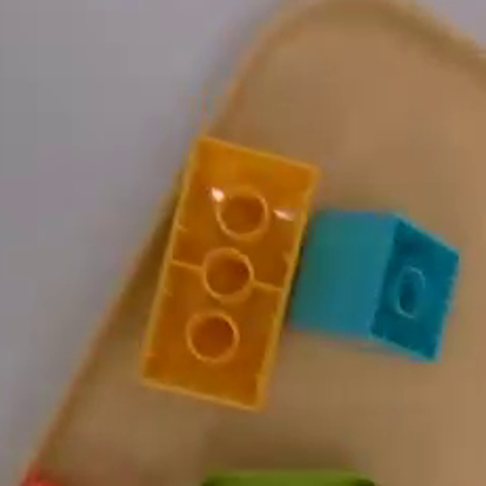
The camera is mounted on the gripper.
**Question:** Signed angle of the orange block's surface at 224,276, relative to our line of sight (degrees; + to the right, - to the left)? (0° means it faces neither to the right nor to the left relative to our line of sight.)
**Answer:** -6

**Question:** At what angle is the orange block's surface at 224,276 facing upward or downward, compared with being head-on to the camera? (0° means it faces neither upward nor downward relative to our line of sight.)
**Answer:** Up by 11°.

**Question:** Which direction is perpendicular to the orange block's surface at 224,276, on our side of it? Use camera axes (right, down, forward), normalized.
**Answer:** (-0.07, -0.22, -0.97)

